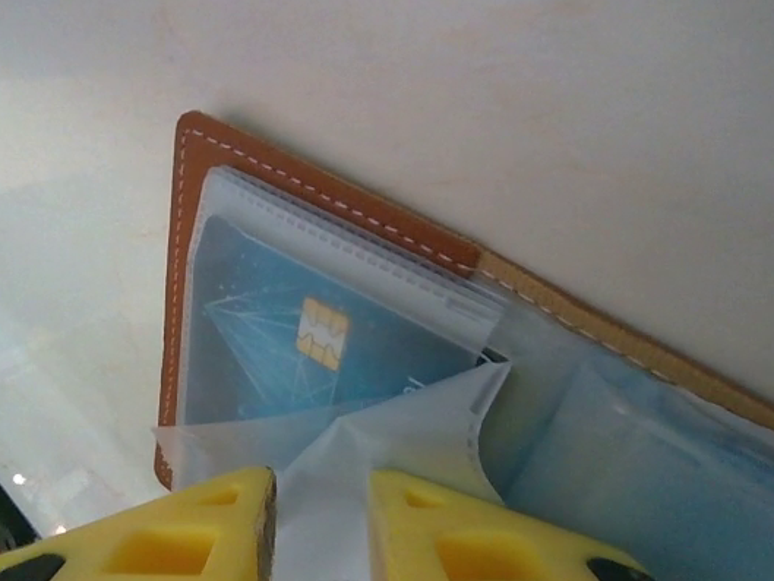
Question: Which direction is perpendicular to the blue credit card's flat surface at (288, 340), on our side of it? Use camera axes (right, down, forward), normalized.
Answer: (-0.56, 0.27, -0.78)

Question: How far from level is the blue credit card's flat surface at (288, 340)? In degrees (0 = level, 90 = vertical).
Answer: 4 deg.

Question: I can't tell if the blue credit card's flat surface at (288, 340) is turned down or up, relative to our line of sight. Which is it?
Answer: Down.

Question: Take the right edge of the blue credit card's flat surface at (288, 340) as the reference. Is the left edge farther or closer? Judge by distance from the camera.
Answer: Farther.

